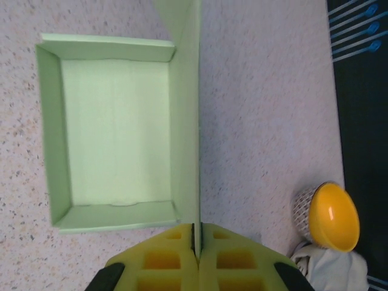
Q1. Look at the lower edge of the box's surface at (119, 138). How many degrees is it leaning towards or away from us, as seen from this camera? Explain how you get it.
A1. Normal (right, down, forward): (0.24, 0.12, -0.96)
Result: Away by 5 degrees

